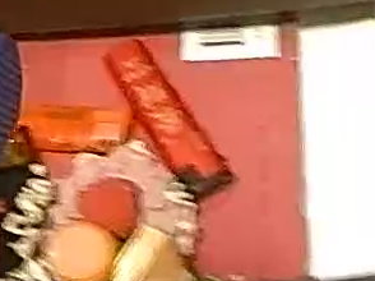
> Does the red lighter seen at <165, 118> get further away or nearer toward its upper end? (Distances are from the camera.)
further away
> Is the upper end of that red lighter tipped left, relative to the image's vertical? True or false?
true
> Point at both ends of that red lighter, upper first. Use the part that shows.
<119, 42> and <214, 192>
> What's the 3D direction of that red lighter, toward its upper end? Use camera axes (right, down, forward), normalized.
[-0.46, -0.74, 0.49]
